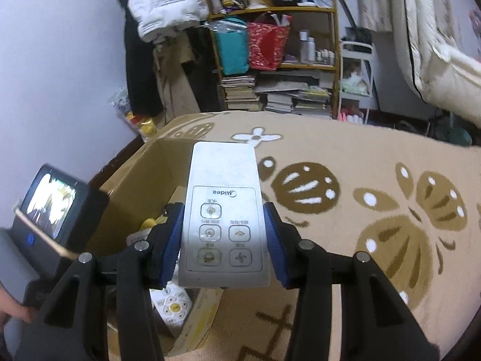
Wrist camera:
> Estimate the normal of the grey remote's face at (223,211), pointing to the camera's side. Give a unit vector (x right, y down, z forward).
(0.13, -0.60, -0.79)
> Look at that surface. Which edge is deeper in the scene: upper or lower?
Upper
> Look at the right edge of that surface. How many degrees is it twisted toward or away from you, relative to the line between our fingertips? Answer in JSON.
{"direction": "away", "degrees": 4}
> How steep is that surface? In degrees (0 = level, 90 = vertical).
15 deg
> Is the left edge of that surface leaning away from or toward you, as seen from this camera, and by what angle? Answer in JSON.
{"direction": "toward", "degrees": 4}
